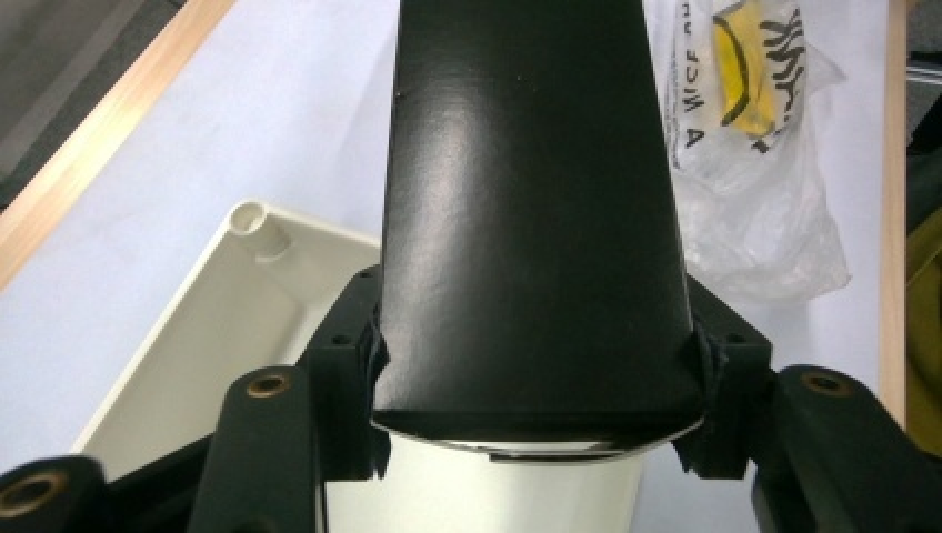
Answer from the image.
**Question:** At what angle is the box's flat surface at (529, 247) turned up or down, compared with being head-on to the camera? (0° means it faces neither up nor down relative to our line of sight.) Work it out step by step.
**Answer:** Normal (right, down, forward): (-0.04, -0.36, -0.93)
Result: up by 23°

